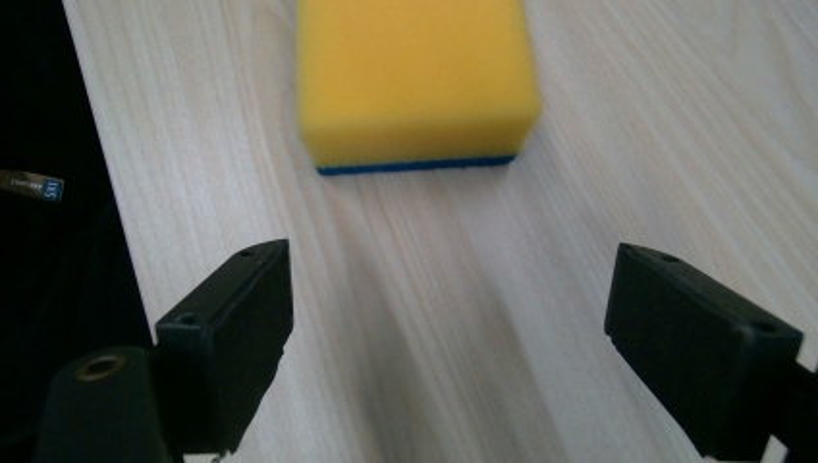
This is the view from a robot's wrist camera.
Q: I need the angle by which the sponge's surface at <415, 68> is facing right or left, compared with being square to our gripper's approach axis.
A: 0 deg
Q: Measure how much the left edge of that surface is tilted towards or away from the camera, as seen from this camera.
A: 2 deg towards
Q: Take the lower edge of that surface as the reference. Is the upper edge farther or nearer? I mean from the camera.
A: Farther
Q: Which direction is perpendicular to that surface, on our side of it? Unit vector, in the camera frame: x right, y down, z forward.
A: (0.01, -0.22, -0.98)
